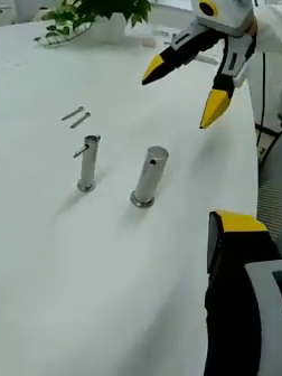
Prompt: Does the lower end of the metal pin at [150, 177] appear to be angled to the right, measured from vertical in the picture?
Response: no

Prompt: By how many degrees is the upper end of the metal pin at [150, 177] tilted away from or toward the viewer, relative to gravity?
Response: away by 2 degrees

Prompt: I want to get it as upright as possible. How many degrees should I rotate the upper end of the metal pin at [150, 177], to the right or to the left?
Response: turn it right by 1 degree

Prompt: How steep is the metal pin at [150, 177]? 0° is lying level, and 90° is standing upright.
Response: 88 degrees

